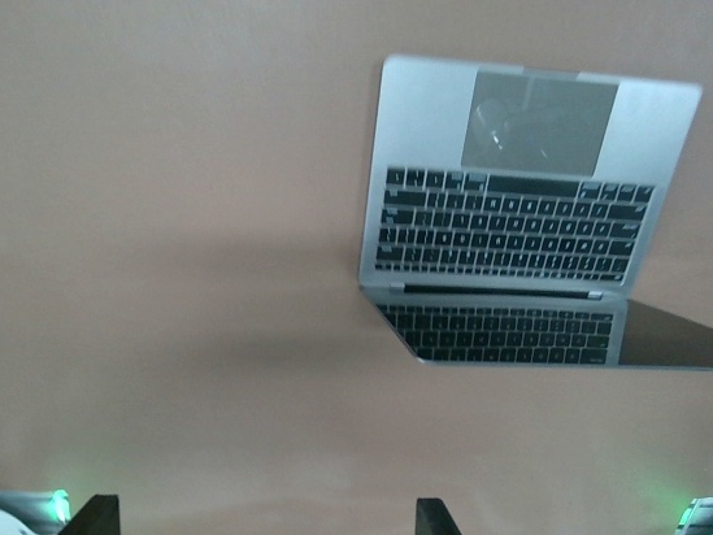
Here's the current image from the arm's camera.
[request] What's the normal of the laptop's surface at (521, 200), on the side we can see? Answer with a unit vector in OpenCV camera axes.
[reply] x=0.19, y=0.30, z=-0.93
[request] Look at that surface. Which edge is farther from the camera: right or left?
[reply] right
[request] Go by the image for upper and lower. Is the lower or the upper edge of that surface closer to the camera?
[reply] upper
